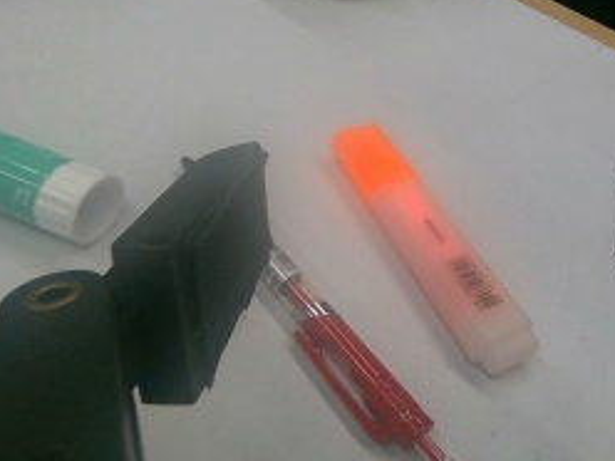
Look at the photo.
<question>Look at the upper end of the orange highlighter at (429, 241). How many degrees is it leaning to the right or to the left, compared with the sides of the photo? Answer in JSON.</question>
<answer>{"direction": "left", "degrees": 35}</answer>
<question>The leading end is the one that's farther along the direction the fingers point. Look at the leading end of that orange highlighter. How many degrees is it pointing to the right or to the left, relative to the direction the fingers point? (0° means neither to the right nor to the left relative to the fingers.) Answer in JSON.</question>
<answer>{"direction": "left", "degrees": 32}</answer>
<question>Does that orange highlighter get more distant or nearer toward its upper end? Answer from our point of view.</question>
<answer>more distant</answer>
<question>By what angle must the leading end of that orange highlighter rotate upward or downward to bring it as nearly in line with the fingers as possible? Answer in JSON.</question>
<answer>{"turn": "down", "degrees": 29}</answer>
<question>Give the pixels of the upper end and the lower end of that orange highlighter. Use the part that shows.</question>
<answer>(349, 125) and (516, 366)</answer>
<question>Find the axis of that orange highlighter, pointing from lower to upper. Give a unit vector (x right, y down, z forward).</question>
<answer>(-0.37, -0.72, 0.59)</answer>
